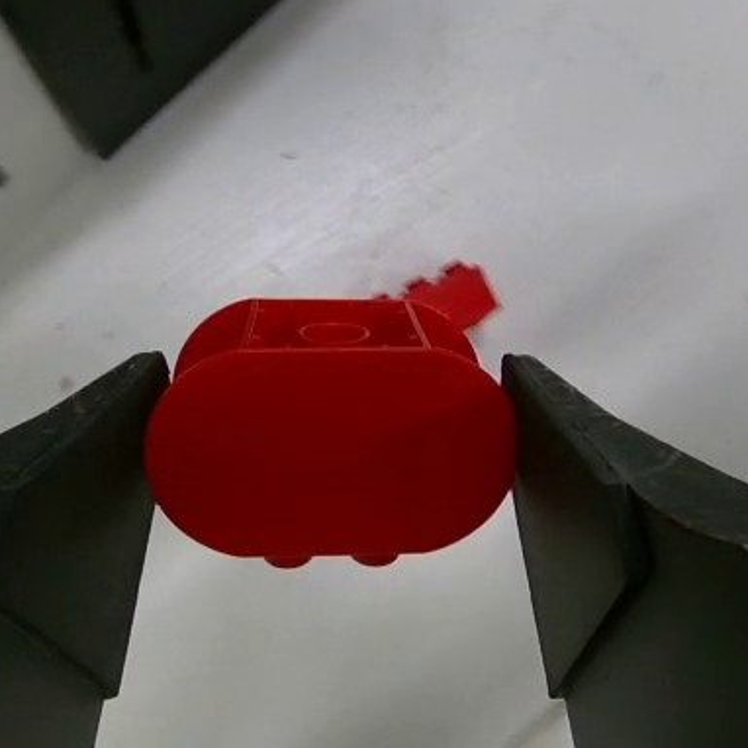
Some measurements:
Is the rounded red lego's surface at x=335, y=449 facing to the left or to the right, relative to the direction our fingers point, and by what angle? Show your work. Normal (right, down, forward): x=0.11, y=0.32, z=-0.94
Fingers: x=-0.01, y=-0.84, z=0.54
Result: to the right by 7 degrees
